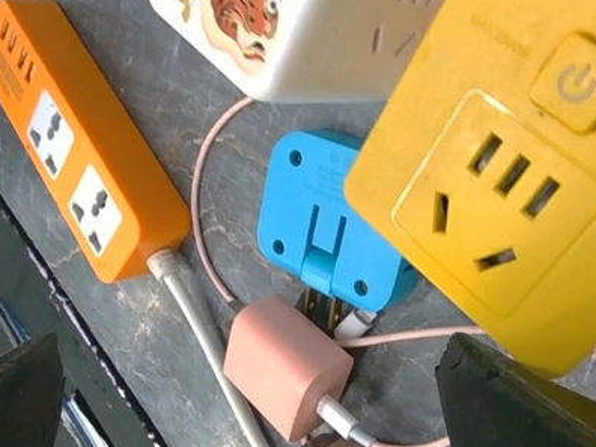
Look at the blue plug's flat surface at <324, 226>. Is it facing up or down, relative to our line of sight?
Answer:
Down.
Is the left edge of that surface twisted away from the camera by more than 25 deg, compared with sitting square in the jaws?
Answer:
Yes.
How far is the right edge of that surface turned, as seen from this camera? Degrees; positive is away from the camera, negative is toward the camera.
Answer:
-37
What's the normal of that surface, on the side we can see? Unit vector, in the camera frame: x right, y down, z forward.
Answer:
x=-0.63, y=0.13, z=-0.77
